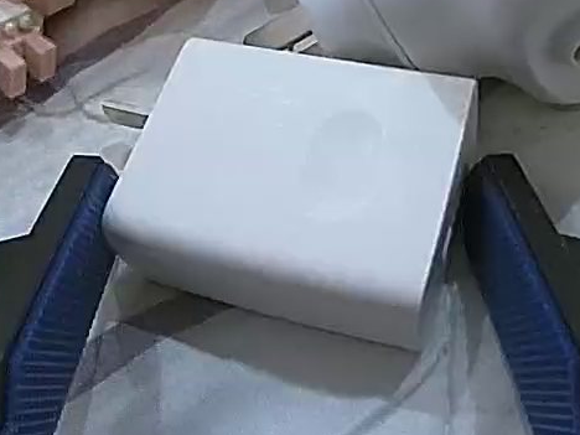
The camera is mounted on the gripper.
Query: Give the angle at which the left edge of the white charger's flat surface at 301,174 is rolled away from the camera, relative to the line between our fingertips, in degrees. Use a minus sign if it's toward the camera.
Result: 11
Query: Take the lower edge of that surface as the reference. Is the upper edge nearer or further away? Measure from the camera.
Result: further away
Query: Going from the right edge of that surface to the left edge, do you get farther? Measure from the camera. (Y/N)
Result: Y
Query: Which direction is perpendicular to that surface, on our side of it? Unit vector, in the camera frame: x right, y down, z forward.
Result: x=-0.18, y=-0.40, z=-0.90
